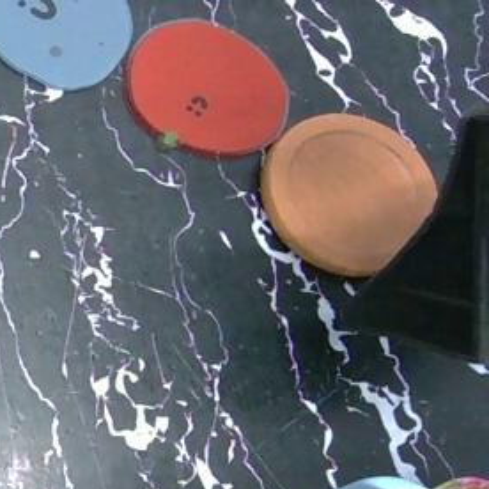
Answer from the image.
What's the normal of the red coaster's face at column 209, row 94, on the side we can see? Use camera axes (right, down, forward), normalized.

(0.56, -0.40, -0.73)

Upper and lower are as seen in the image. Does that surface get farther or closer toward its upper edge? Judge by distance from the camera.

farther

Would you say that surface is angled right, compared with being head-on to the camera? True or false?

true

